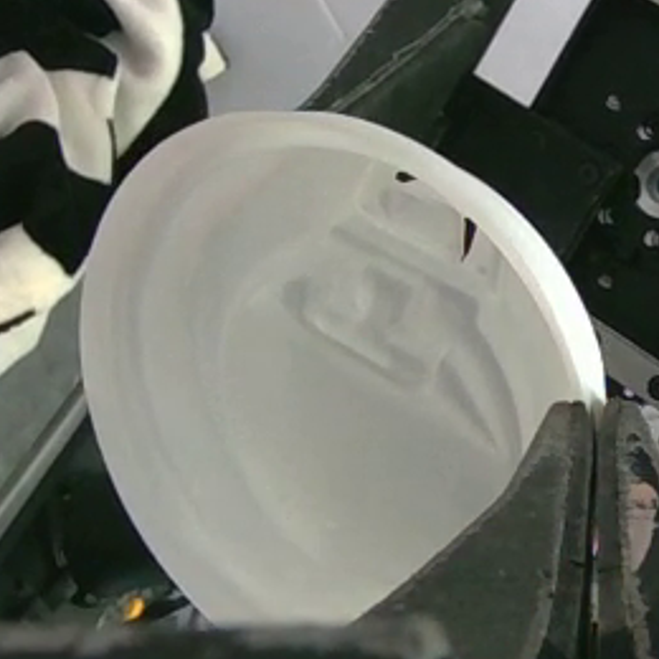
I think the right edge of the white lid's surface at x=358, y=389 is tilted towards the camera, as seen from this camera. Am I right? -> Yes.
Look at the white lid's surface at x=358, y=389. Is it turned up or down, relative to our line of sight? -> Down.
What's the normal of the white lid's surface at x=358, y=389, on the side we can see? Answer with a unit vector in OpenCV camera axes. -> (-0.54, 0.27, -0.80)
